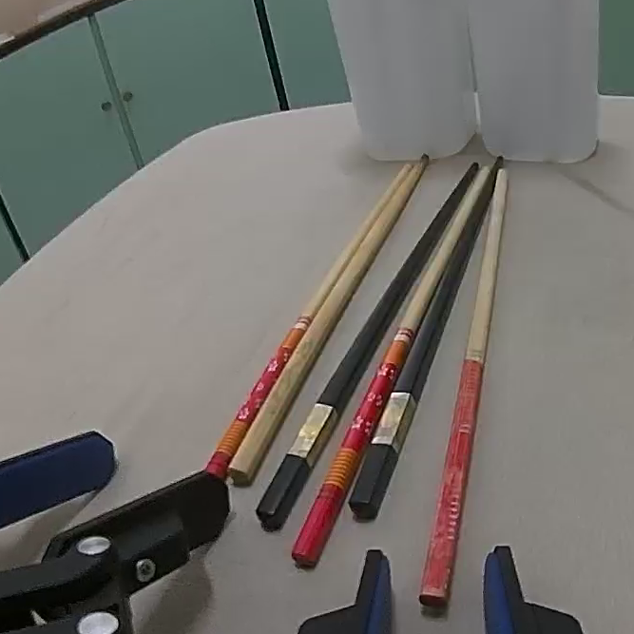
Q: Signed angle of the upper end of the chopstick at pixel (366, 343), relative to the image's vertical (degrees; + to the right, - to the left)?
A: 31
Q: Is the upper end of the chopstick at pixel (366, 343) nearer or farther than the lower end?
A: farther
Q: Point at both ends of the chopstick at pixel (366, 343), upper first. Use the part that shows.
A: (477, 164) and (262, 527)
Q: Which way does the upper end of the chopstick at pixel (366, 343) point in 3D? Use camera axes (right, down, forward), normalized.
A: [0.41, -0.57, 0.71]
